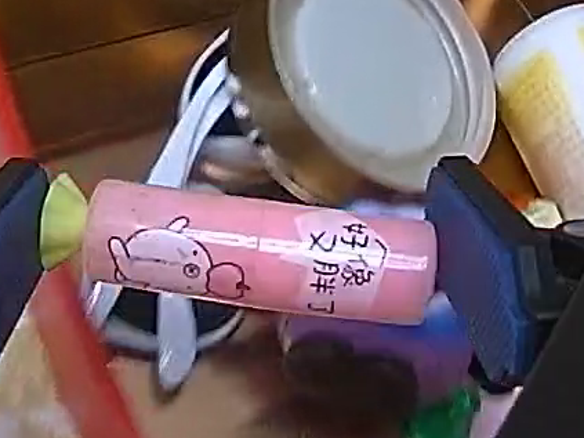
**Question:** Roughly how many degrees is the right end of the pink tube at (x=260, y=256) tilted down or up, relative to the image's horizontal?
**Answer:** Down by 8°

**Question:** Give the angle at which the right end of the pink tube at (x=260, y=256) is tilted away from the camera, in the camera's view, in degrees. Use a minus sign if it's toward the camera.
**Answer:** -3

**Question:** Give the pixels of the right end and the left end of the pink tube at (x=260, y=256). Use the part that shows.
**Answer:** (x=435, y=278) and (x=85, y=228)

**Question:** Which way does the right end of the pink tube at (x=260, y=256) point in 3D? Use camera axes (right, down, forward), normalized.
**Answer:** [0.99, 0.14, -0.03]

